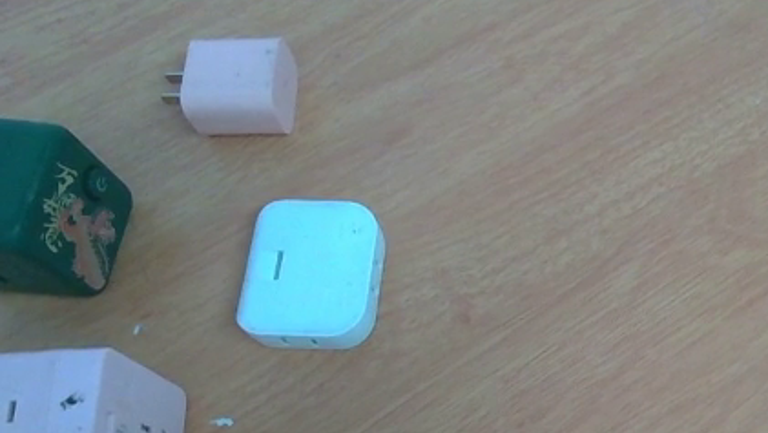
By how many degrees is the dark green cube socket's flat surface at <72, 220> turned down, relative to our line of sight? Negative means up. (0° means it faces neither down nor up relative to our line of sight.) 3
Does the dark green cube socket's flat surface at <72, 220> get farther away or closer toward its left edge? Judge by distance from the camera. Closer.
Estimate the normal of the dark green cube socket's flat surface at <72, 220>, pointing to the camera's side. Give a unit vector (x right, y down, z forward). [0.96, 0.06, -0.29]
